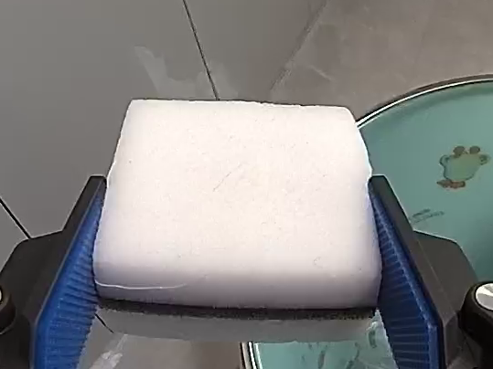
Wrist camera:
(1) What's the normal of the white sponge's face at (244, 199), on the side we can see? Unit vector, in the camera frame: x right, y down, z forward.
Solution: [0.03, -0.68, -0.73]
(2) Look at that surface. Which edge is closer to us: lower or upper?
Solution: Lower
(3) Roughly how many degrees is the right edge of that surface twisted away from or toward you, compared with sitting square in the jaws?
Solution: 0 degrees
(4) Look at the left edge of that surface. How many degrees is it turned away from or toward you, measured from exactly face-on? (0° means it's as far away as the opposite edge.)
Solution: 2 degrees toward
